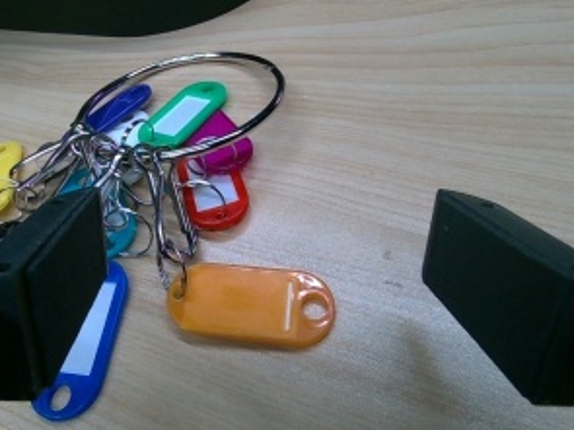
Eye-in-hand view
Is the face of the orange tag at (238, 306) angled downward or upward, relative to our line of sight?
up
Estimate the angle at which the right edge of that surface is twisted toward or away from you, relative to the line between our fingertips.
toward by 9 degrees
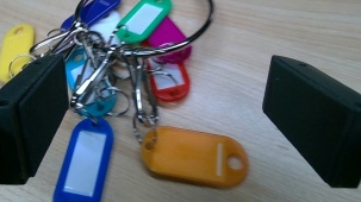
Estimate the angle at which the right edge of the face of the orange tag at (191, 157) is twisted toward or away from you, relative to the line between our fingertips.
toward by 4 degrees
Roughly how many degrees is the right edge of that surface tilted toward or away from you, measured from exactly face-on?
away by 5 degrees
